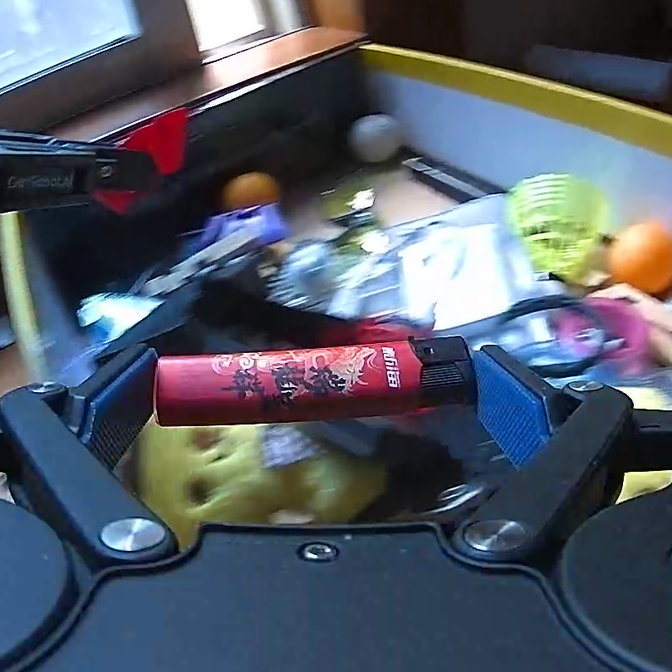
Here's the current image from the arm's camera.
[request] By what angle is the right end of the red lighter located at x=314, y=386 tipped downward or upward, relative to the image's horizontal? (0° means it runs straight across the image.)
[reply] Up by 5 deg
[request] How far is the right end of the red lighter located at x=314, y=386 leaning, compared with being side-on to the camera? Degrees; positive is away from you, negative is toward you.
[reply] 3
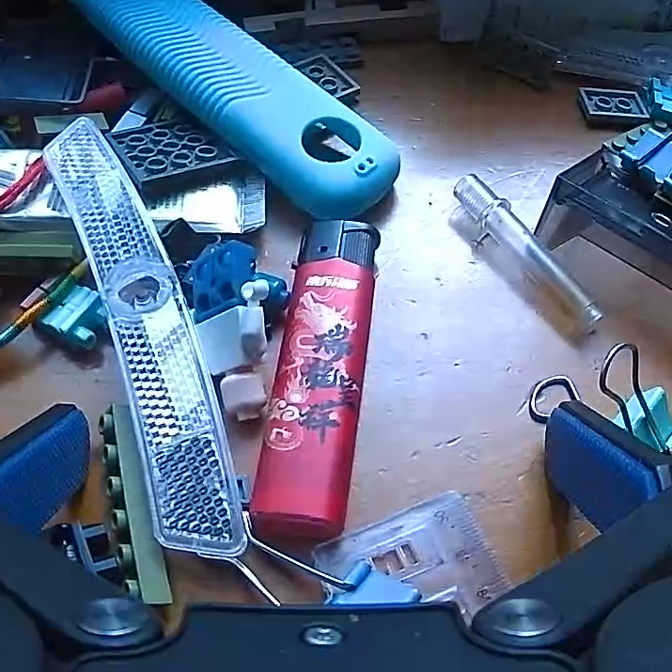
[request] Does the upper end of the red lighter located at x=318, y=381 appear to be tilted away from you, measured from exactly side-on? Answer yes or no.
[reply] Yes
